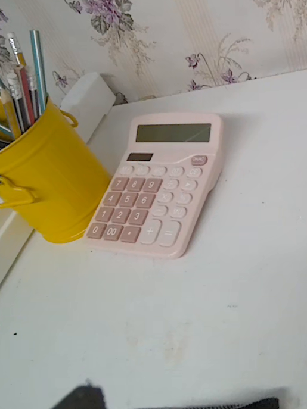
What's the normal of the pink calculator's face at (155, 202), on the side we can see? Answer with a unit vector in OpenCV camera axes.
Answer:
[-0.52, -0.50, -0.69]
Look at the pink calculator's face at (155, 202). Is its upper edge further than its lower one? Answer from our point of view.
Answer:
Yes
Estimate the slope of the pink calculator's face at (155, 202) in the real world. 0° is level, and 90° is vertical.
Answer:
9°
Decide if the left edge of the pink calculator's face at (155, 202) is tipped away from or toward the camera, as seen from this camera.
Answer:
Away from the camera
